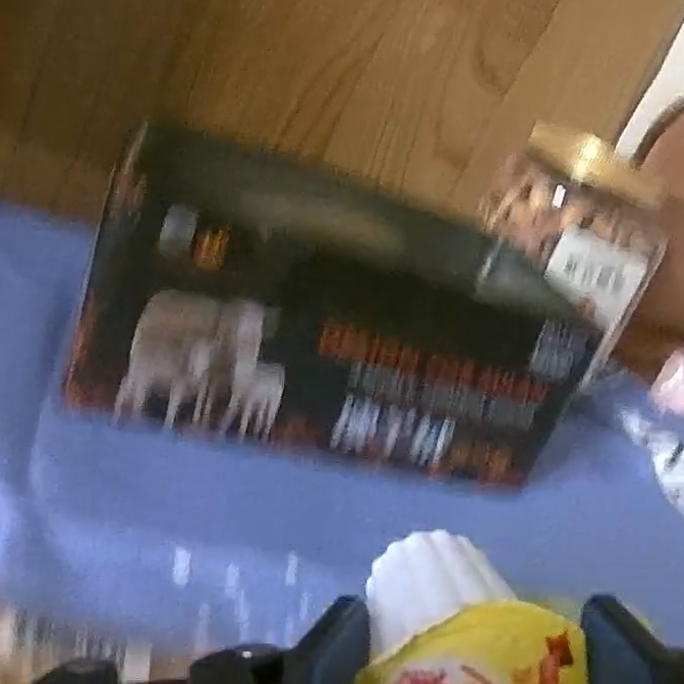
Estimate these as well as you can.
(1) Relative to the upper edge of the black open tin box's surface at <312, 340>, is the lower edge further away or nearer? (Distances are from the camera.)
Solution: Further away
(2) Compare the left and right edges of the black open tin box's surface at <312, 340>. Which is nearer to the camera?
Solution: The left edge
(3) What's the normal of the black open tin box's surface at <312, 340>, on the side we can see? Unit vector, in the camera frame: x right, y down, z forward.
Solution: x=0.22, y=0.44, z=-0.87
